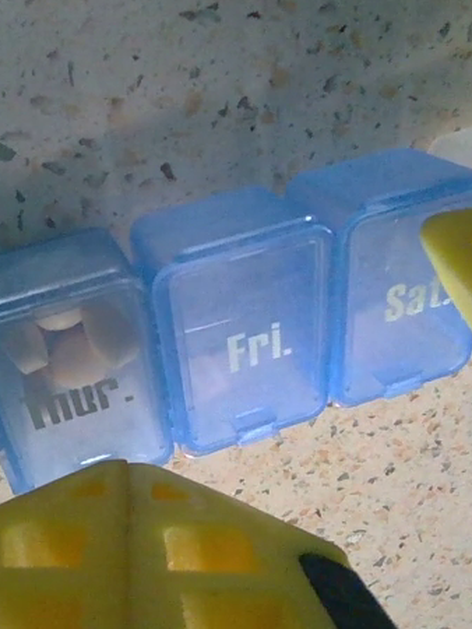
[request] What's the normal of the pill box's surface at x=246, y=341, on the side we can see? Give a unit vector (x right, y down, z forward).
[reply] (0.37, 0.46, -0.81)
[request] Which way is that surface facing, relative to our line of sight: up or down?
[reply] Down.
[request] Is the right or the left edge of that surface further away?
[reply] The right edge.
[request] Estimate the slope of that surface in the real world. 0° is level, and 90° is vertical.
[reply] 6°.
